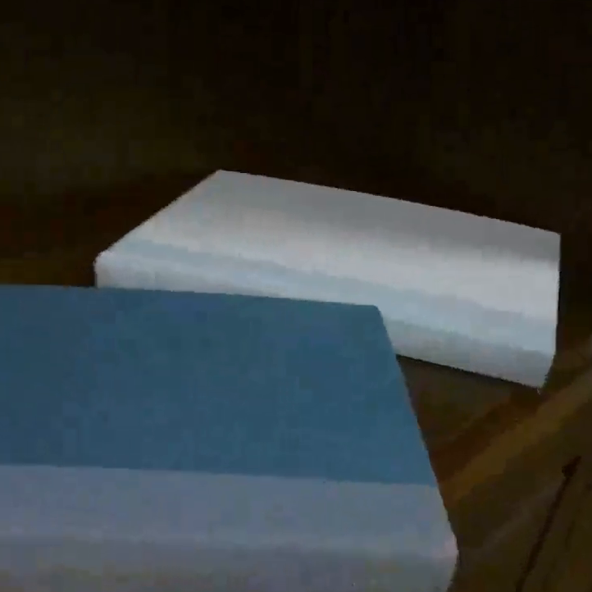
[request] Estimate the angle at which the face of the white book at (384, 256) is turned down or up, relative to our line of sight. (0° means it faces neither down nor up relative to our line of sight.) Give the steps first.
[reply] Normal (right, down, forward): x=0.11, y=-0.91, z=-0.39
Result: up by 70 degrees
